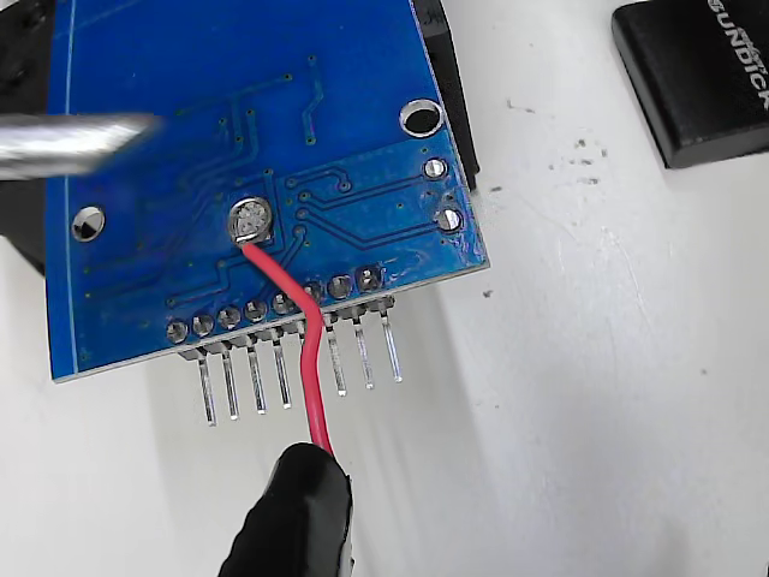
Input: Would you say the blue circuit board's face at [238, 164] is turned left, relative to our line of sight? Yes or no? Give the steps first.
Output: Normal (right, down, forward): [-0.19, -0.35, -0.92]
Result: yes
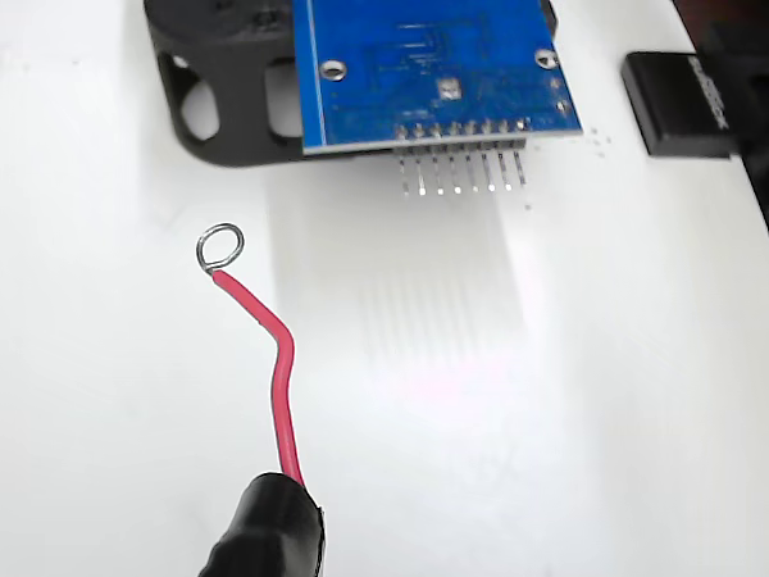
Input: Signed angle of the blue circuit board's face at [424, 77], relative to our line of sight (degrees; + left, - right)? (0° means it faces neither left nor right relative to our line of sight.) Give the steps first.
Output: Normal (right, down, forward): [0.04, -0.48, -0.88]
Result: -6
